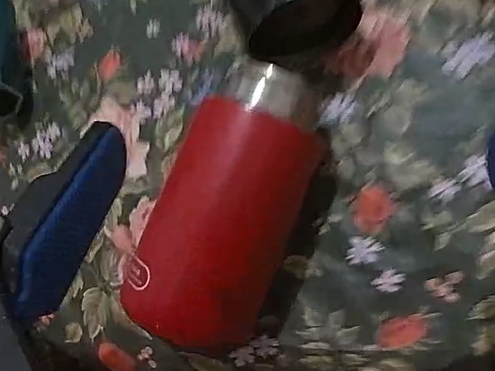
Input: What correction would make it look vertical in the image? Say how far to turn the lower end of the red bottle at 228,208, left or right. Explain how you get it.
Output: Ends: lower 174,345; upper 283,68
Result: turn it 21° right
